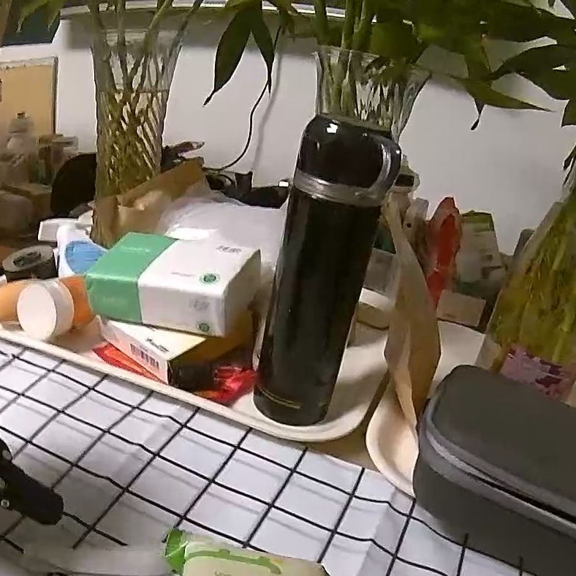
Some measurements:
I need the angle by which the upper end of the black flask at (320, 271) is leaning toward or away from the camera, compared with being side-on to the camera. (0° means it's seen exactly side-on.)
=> Toward by 25 degrees.
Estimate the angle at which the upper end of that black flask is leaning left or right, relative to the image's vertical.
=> Right by 12 degrees.
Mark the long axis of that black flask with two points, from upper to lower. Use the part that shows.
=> (353, 120) and (287, 423)
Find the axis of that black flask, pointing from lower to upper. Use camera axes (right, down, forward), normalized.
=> (0.16, -0.89, -0.43)
